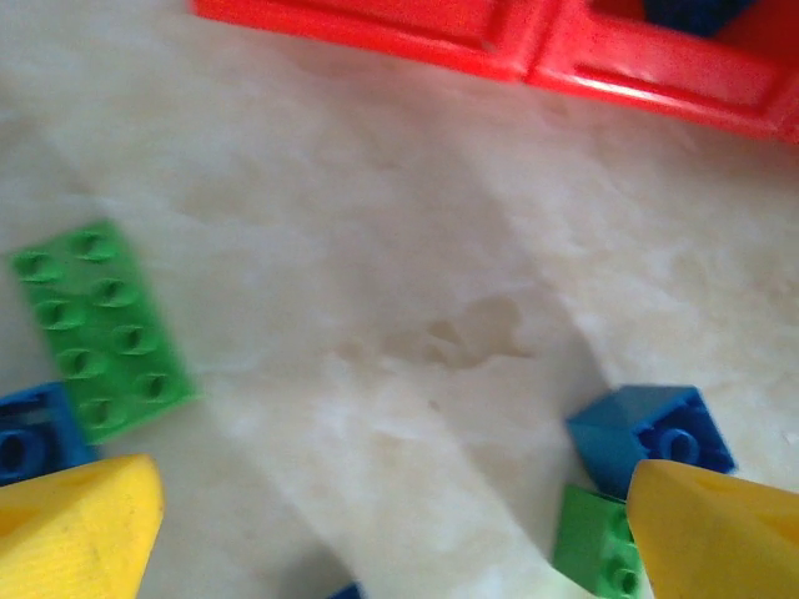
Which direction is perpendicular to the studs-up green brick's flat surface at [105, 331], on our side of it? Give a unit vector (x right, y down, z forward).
x=0.22, y=-0.14, z=-0.97
